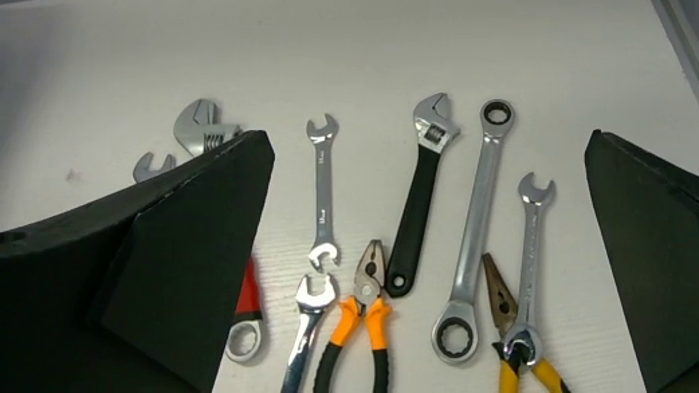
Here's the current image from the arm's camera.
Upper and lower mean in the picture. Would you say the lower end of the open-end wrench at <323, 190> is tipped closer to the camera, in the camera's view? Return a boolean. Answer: True
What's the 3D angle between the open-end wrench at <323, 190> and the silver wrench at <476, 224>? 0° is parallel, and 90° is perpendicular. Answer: 21°.
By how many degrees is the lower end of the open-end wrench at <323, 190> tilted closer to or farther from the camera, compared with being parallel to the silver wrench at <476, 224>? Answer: 6° closer to the camera.
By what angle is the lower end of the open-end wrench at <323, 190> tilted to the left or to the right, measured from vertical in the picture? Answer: 1° to the right.
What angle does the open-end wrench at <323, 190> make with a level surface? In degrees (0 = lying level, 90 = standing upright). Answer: 0°.
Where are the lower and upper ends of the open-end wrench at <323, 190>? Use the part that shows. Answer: <324, 271> and <323, 114>
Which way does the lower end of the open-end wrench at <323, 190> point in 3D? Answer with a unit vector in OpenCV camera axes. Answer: (0.05, 0.92, -0.38)
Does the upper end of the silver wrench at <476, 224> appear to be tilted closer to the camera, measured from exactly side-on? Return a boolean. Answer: False
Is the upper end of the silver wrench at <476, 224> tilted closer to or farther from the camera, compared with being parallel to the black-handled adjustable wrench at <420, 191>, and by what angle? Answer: 1° farther from the camera.
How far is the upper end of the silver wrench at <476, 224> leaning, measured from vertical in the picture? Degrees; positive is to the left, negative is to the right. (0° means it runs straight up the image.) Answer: -11
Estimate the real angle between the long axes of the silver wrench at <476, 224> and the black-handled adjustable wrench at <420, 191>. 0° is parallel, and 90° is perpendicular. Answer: 2°.
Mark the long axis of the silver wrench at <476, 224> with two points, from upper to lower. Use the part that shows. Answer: <501, 100> and <449, 362>
